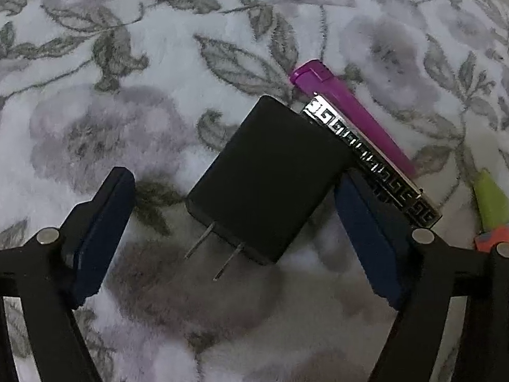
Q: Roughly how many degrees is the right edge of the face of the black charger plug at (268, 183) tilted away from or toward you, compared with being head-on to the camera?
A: 9° away
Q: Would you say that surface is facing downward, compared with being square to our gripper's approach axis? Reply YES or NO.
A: NO
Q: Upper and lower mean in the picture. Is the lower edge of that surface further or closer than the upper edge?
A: Closer
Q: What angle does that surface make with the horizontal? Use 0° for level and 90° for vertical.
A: 7°
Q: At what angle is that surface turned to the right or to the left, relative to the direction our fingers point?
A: 3° right
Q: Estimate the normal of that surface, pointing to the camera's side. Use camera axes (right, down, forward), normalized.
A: [0.11, -0.20, -0.97]
